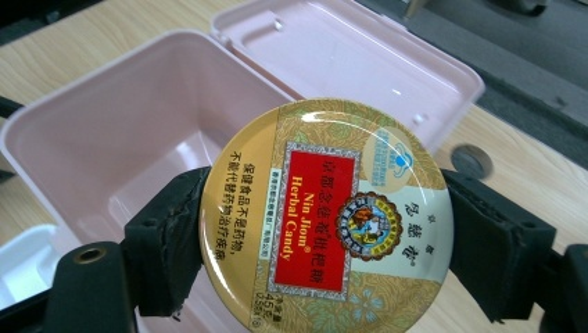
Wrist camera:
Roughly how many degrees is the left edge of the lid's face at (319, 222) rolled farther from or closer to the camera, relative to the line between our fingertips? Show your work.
Normal (right, down, forward): x=0.01, y=-0.18, z=-0.98
Line between the fingertips: x=1.00, y=0.01, z=0.01
Result: 0°

